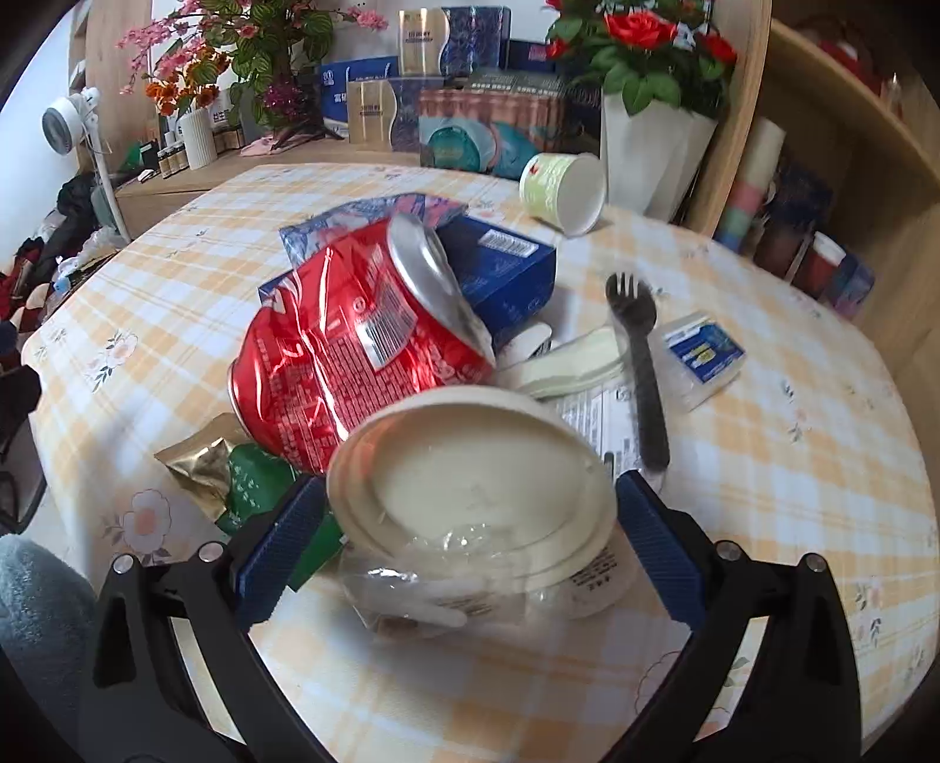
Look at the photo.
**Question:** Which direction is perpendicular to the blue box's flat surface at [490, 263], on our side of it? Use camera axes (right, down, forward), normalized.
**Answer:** (0.08, -0.68, -0.73)

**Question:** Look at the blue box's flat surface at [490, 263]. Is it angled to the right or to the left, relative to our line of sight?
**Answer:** to the right

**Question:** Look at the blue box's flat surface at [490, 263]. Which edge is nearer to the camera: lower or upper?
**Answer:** the lower edge

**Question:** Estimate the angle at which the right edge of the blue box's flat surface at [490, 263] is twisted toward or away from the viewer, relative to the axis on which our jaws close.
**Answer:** 5 degrees away from the viewer

